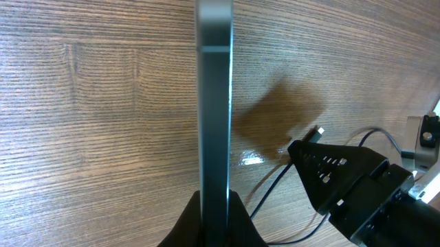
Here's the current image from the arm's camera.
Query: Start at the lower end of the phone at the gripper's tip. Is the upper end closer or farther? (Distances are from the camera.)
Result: Closer
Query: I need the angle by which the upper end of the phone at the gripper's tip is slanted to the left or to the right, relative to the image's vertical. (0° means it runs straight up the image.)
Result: 0 degrees
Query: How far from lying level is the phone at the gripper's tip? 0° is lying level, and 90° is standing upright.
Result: 5 degrees
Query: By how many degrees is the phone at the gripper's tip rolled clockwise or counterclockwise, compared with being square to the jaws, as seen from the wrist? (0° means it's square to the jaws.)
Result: 0 degrees
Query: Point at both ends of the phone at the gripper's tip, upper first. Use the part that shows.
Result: (214, 0) and (214, 246)
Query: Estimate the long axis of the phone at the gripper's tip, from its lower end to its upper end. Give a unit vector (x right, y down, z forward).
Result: (0.01, -0.95, -0.32)
